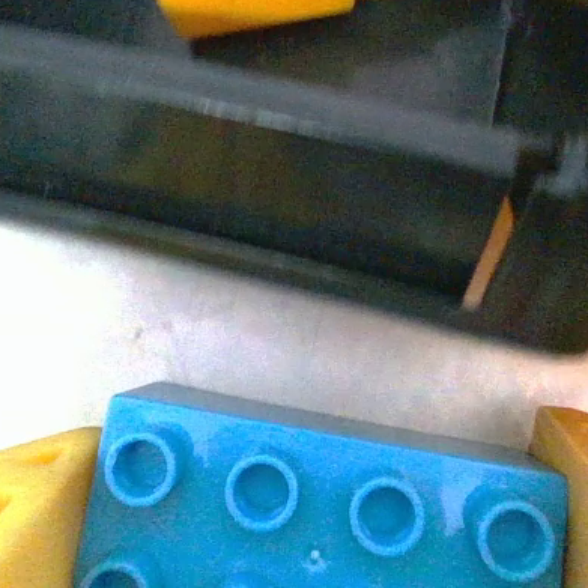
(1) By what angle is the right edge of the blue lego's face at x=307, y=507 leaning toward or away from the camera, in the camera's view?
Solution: toward the camera by 2°
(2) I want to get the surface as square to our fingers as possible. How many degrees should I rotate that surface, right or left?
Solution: turn it right by 1°
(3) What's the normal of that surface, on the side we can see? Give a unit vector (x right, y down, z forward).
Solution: x=-0.05, y=-0.10, z=-0.99
